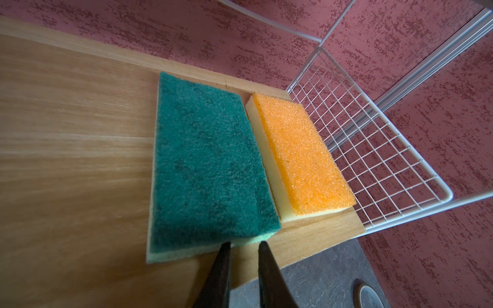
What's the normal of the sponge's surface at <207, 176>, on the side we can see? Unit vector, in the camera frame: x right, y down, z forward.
[0.44, -0.56, -0.70]
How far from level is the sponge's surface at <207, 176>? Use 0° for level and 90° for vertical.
0 degrees
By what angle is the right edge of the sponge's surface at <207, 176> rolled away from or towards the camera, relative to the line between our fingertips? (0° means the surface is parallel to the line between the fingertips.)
away by 25 degrees
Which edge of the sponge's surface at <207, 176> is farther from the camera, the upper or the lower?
upper
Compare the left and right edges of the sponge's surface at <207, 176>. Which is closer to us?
left
